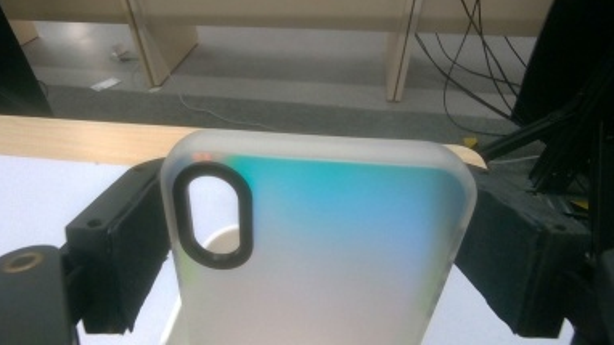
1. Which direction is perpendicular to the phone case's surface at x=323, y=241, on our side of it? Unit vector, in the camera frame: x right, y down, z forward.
(0.04, 0.49, -0.87)
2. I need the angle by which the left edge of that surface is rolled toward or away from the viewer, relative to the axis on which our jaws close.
away from the viewer by 3 degrees
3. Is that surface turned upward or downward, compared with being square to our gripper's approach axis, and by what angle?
downward by 8 degrees
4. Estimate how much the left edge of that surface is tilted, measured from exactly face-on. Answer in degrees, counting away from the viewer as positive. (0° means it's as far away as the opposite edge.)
-6
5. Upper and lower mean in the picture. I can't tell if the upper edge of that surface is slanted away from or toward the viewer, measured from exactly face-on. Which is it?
toward the viewer
